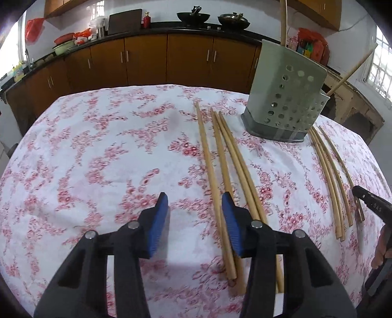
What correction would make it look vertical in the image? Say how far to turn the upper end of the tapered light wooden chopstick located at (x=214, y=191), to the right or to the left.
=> Turn it to the right by 11 degrees.
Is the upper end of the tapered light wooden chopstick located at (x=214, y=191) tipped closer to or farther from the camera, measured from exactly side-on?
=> Farther from the camera.
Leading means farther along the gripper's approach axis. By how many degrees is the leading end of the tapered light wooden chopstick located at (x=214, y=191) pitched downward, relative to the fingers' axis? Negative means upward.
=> -35
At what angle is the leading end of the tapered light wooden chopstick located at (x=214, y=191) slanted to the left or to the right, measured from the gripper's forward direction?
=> To the left by 8 degrees.
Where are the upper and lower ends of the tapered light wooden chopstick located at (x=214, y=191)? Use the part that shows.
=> (x=195, y=101) and (x=231, y=279)
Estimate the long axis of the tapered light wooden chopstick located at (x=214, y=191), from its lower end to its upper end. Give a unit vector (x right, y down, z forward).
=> x=-0.11, y=-0.77, z=0.63
